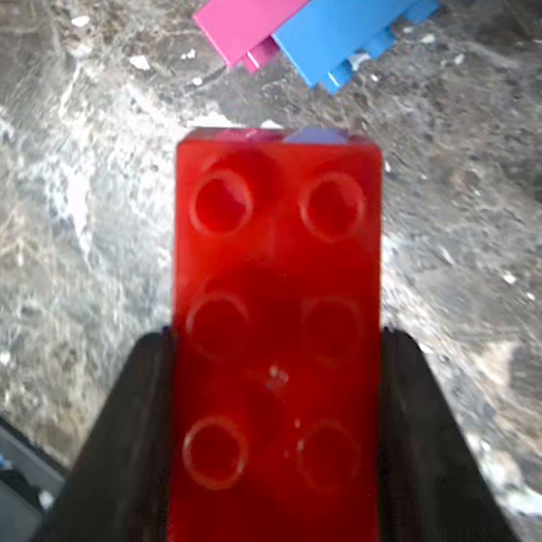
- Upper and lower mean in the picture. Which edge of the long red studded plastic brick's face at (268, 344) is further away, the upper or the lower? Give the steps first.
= Normal (right, down, forward): x=-0.03, y=0.25, z=-0.97
Result: Lower.
